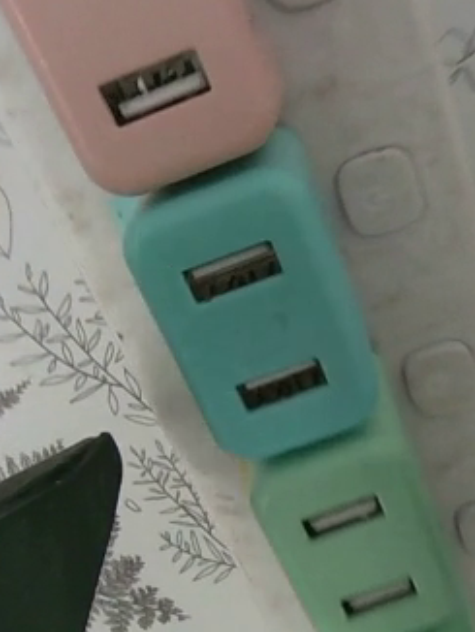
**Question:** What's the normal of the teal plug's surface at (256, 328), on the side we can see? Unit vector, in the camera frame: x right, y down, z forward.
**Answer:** x=-0.03, y=0.38, z=-0.92

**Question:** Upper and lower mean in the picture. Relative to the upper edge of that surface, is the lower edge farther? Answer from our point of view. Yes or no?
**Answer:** yes

